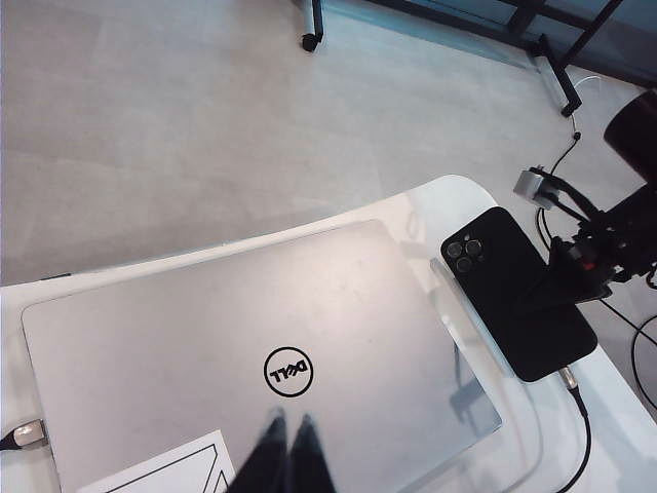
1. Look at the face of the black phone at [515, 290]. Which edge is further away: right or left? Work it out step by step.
Normal (right, down, forward): (-0.65, -0.04, -0.76)
Result: the left edge
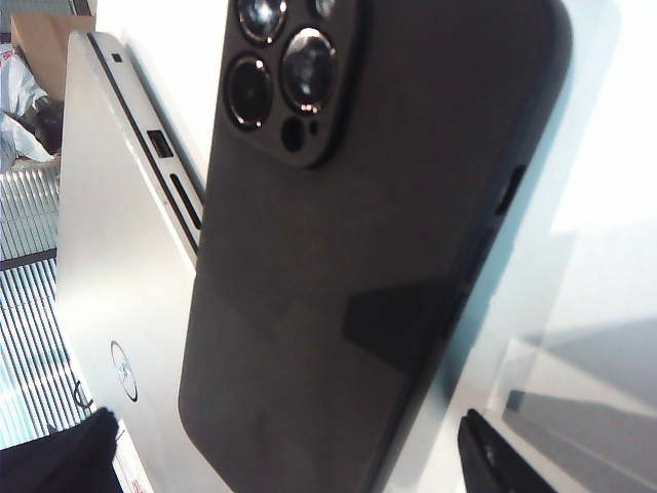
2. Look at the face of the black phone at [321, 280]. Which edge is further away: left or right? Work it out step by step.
Normal (right, down, forward): (-0.65, 0.21, -0.73)
Result: the left edge
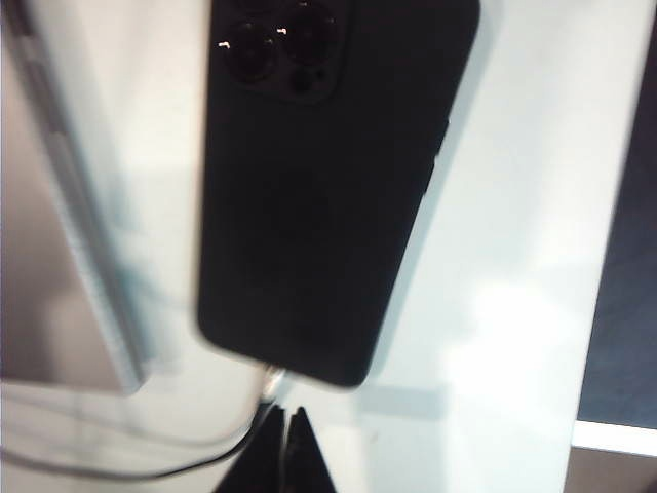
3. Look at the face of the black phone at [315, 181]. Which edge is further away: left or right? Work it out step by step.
Normal (right, down, forward): (-0.24, 0.46, -0.85)
Result: the left edge
